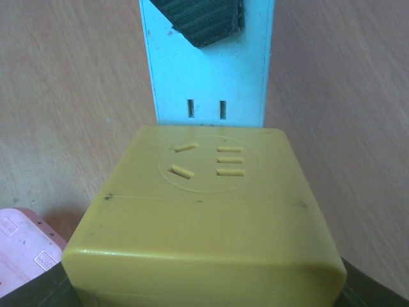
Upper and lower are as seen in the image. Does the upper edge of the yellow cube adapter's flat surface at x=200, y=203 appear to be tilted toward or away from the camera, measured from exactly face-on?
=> Away from the camera
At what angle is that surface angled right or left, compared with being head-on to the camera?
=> Right by 1°
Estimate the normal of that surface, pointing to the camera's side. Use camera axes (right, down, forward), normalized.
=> x=0.02, y=-0.85, z=-0.52
